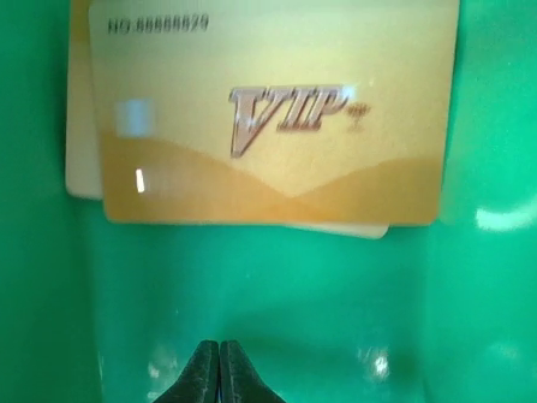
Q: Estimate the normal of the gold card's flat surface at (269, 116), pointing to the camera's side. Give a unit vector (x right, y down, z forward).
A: [-0.07, 0.13, -0.99]
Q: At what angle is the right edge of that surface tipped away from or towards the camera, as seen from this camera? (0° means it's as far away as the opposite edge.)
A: 4° towards the camera
